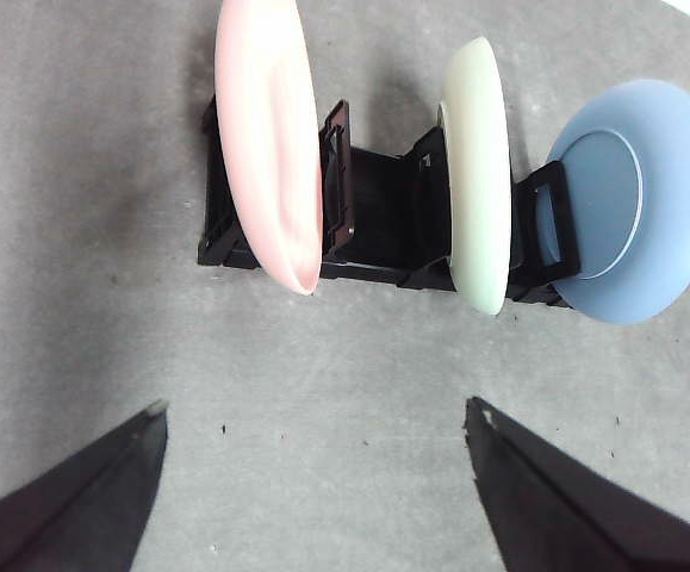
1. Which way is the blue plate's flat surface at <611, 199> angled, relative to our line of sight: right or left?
left
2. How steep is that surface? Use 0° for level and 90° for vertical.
76 degrees
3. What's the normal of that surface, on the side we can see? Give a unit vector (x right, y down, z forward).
[-0.96, -0.04, -0.26]
